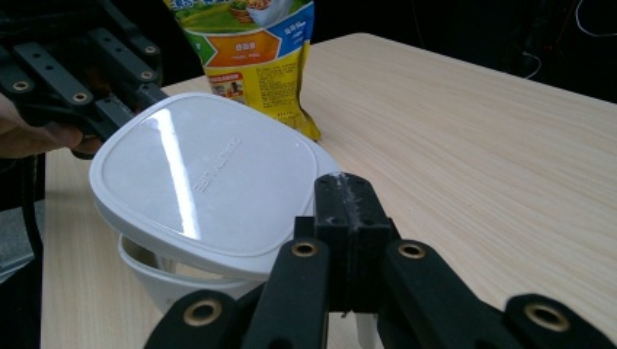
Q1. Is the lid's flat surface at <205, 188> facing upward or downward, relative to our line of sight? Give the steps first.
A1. Normal (right, down, forward): (0.21, -0.57, -0.79)
Result: Up.

